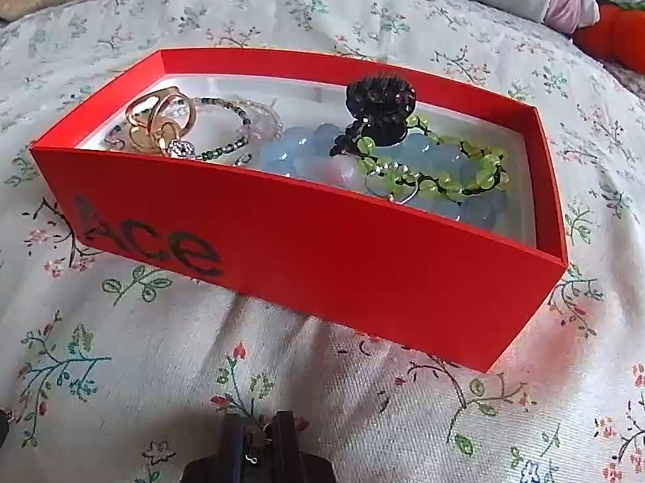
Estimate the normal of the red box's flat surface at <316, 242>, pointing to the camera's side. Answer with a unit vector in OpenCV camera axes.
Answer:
(-0.33, 0.67, -0.67)
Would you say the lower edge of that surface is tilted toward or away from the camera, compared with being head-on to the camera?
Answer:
Away.
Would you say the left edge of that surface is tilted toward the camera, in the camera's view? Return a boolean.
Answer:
False
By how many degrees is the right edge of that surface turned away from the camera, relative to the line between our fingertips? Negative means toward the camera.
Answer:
-25
